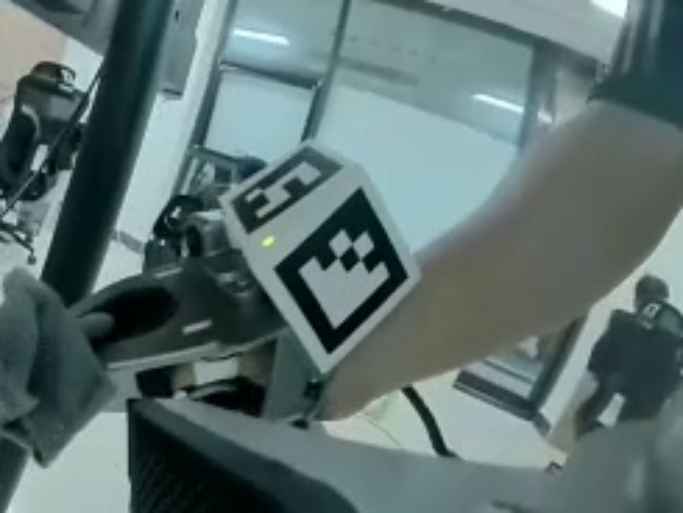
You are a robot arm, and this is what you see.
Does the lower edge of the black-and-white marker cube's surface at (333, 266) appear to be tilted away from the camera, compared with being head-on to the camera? Yes
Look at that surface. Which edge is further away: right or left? Right
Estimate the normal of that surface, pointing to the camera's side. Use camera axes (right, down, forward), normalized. x=0.50, y=0.16, z=-0.85
